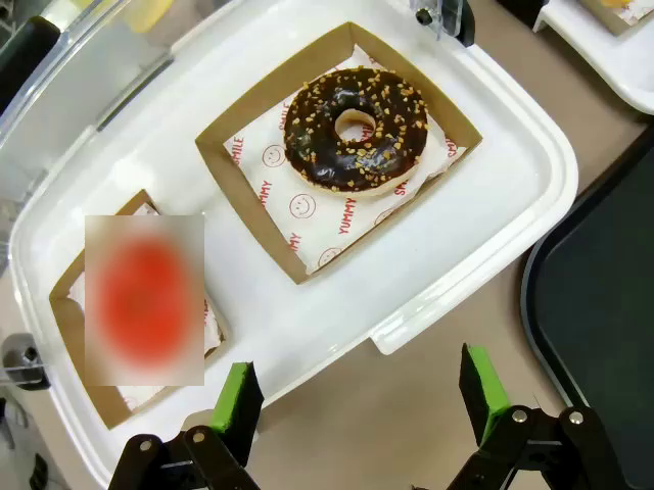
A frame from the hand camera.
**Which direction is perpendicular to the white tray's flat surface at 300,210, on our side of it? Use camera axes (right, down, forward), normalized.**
(-0.22, -0.15, -0.96)

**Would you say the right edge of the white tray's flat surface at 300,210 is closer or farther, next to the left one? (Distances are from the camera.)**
Closer

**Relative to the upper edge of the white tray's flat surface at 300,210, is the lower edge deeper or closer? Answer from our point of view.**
Closer

